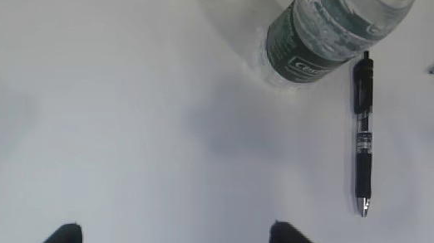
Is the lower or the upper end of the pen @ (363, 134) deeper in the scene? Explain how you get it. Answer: Ends: upper (363, 52); lower (363, 216)
Axis, lower to upper (right, down, forward): (0.04, -0.98, 0.20)
Result: the upper end
